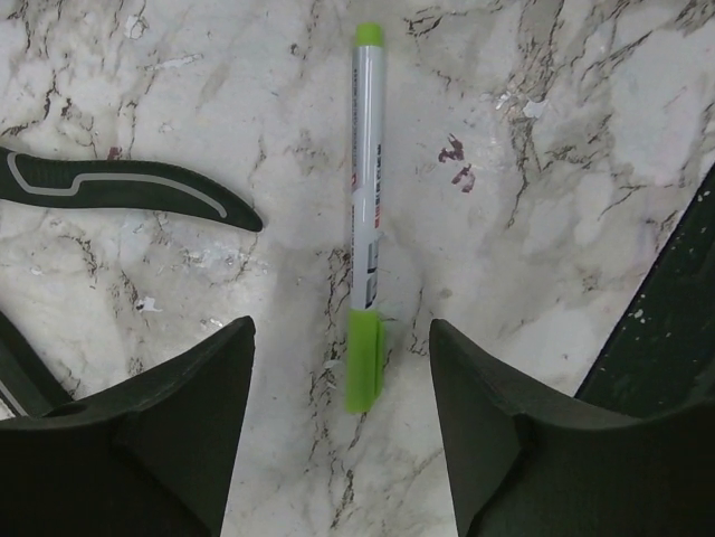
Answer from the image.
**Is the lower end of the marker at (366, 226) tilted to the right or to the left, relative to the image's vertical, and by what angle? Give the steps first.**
Ends: lower (365, 413); upper (367, 22)
Result: 0 degrees

